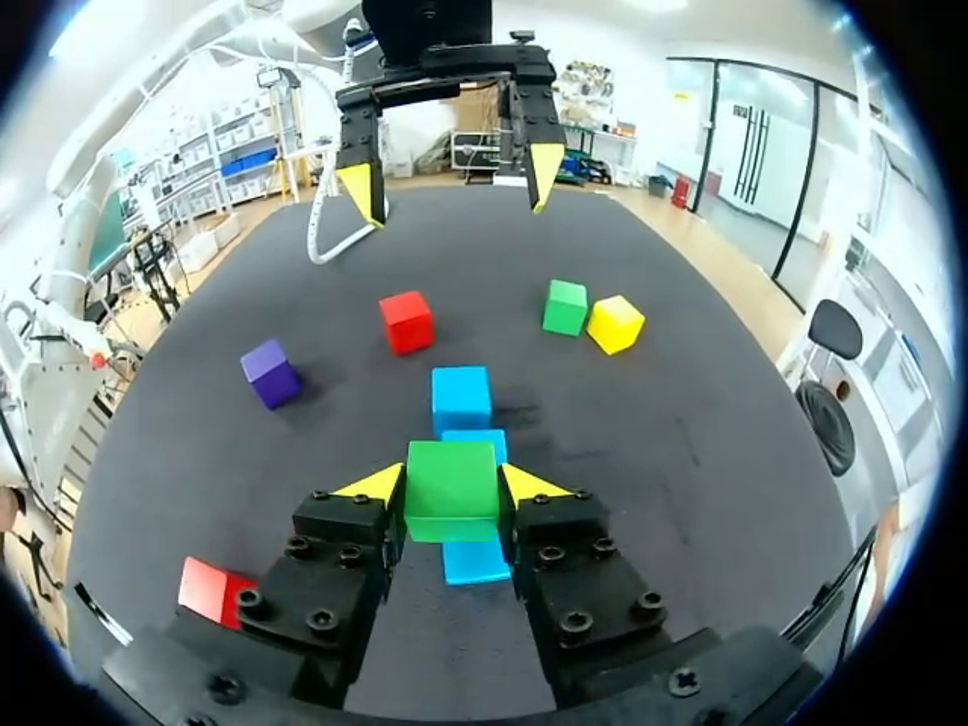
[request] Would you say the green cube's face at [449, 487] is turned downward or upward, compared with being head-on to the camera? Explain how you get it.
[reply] Normal (right, down, forward): (0.07, -0.71, -0.70)
Result: up
